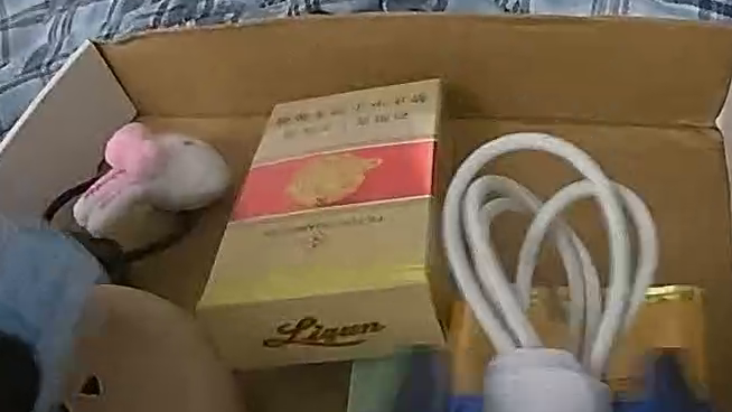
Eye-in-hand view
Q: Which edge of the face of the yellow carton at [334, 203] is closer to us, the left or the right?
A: Right
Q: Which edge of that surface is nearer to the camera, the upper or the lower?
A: Lower
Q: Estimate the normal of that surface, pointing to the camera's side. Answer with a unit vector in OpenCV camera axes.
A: (-0.28, -0.75, -0.60)
